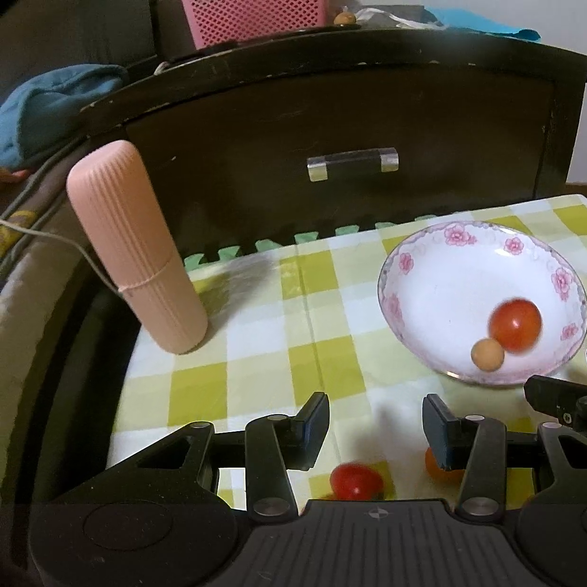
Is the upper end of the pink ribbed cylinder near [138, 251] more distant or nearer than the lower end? Nearer.
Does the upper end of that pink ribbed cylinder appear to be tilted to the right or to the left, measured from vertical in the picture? Left.
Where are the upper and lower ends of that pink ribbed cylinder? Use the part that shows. [94, 150] and [194, 346]
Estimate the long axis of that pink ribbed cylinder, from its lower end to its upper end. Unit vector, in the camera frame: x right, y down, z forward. (-0.18, -0.70, -0.69)
